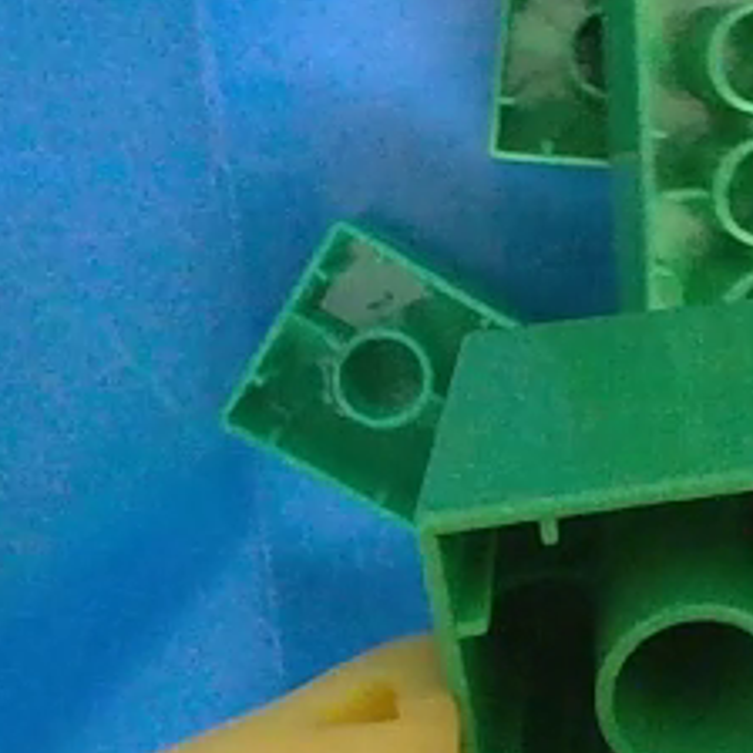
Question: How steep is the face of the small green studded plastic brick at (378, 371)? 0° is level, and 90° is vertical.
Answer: 7 deg

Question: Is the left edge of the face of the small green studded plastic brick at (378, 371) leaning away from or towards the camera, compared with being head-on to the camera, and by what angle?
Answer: away by 3 deg

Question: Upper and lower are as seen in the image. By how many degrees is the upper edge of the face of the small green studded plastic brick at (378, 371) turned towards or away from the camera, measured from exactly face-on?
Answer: towards by 3 deg

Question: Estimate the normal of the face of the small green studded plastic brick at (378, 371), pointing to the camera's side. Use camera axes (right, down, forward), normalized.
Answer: (-0.05, 0.06, -1.00)

